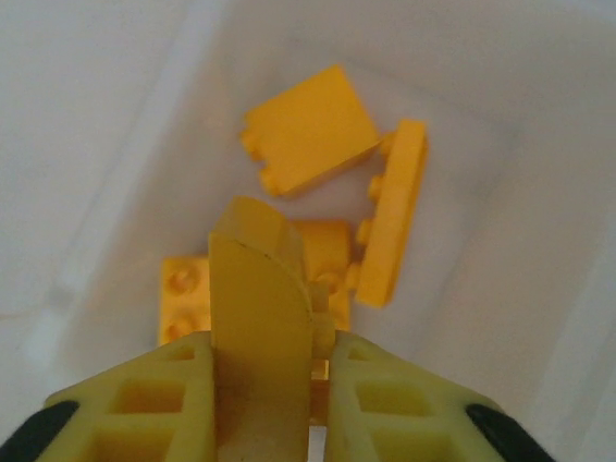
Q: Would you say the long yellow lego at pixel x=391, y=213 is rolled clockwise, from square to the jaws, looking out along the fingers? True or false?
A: true
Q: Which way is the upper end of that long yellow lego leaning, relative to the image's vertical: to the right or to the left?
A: right
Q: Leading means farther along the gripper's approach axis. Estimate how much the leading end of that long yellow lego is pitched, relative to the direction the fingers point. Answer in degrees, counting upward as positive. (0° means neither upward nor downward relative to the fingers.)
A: 61
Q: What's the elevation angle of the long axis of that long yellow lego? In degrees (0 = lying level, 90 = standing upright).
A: 0 degrees
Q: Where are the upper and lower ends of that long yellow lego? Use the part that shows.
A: x=416, y=120 and x=367, y=304
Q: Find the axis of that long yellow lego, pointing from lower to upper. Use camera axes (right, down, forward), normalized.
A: (0.27, -0.96, 0.00)
